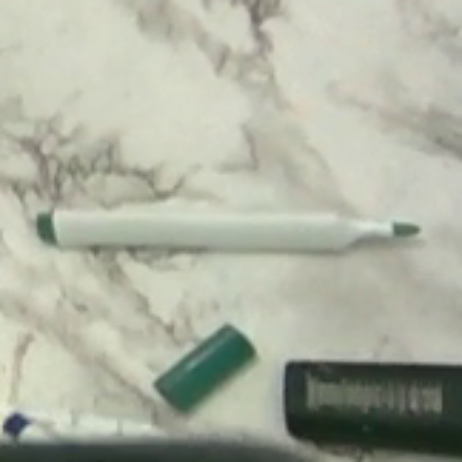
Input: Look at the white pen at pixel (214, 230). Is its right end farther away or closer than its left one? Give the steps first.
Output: Ends: right (418, 234); left (35, 226)
Axis, left to right (right, down, forward): [0.99, -0.01, -0.16]
Result: Closer.
